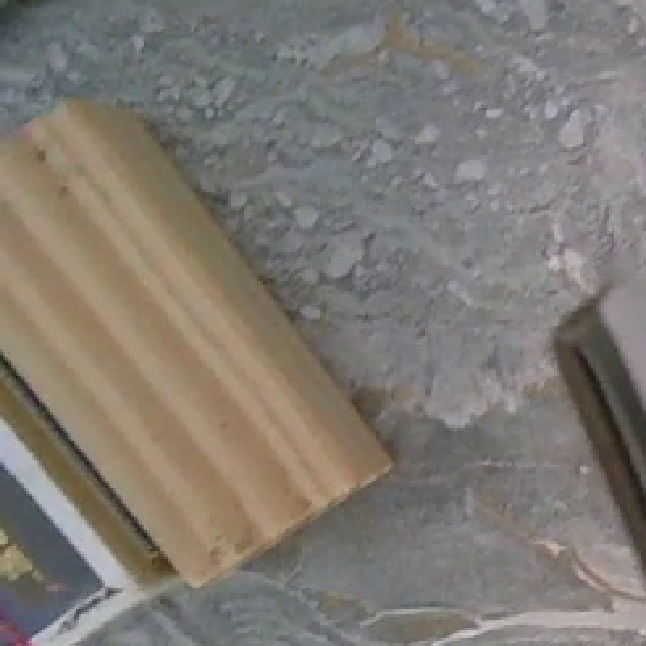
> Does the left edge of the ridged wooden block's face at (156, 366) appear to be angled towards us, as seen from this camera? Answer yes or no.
No.
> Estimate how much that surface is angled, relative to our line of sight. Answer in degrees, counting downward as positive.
5
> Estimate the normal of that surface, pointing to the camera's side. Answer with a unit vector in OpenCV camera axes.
x=-0.38, y=0.04, z=-0.92
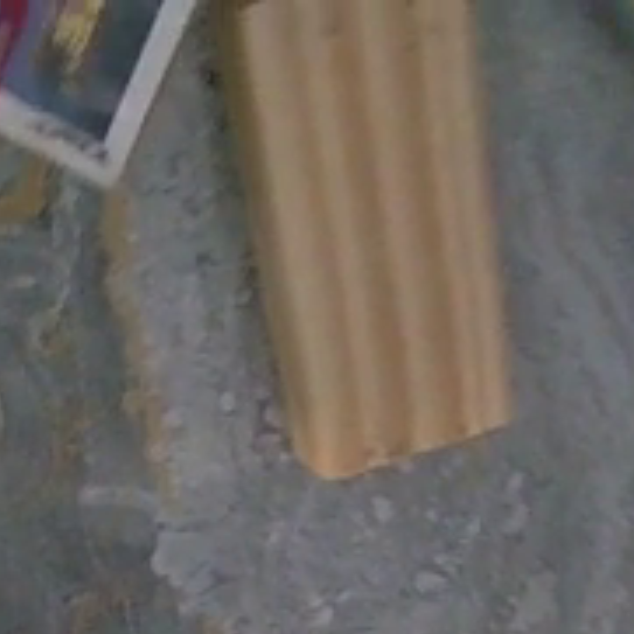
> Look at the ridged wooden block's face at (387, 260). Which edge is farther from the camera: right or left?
The right edge.
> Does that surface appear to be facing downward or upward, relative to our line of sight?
Downward.
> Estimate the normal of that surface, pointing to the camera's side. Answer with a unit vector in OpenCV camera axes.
x=0.36, y=0.20, z=-0.91
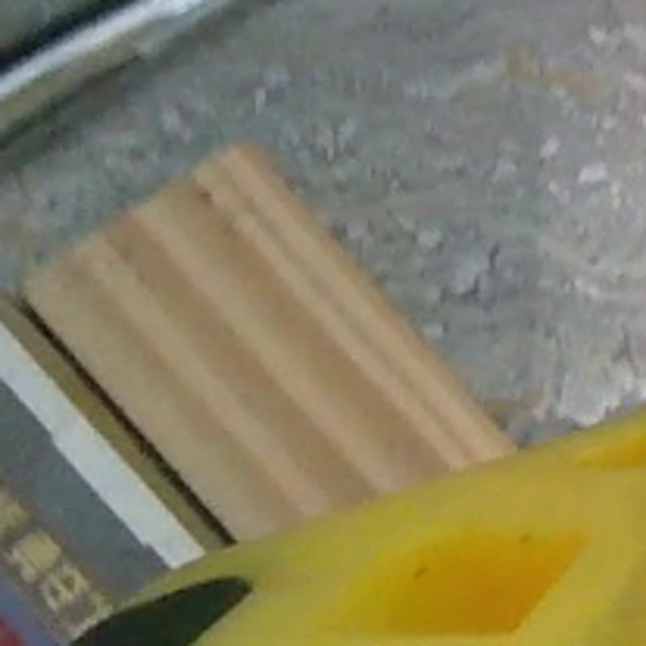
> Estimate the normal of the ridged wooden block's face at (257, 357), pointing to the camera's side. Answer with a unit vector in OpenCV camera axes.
x=-0.06, y=-0.12, z=-0.99
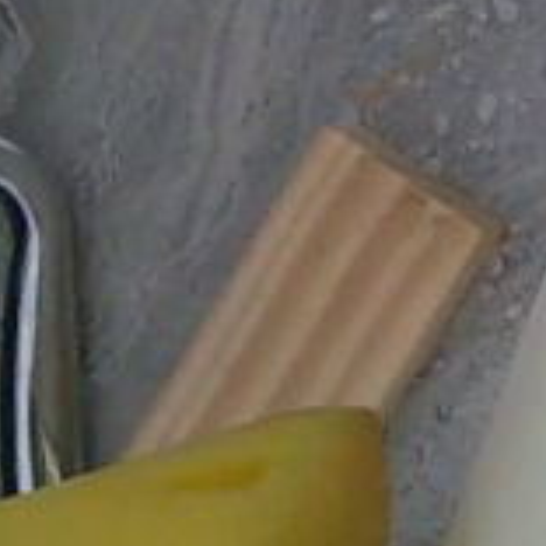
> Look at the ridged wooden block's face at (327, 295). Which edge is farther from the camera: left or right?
The left edge.
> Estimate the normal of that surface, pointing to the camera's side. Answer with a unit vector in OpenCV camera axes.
x=-0.39, y=0.11, z=-0.91
